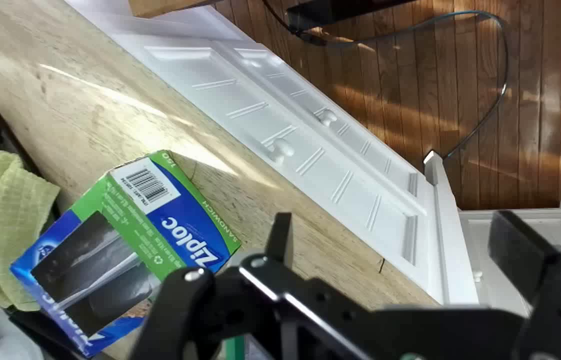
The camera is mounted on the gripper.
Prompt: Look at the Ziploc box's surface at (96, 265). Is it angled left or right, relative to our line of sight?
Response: left

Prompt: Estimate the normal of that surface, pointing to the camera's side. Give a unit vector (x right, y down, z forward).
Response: [-0.33, 0.31, -0.89]

